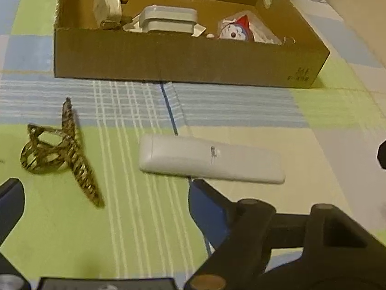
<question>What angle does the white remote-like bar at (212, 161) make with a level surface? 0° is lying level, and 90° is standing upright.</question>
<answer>4°.</answer>
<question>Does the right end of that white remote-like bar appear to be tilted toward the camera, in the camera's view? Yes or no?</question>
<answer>No.</answer>
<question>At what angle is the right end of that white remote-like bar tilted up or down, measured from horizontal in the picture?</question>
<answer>7° down.</answer>
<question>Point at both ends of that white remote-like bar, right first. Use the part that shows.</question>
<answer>(286, 170) and (138, 150)</answer>
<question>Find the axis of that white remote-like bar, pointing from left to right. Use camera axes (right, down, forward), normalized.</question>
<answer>x=0.93, y=0.14, z=0.34</answer>
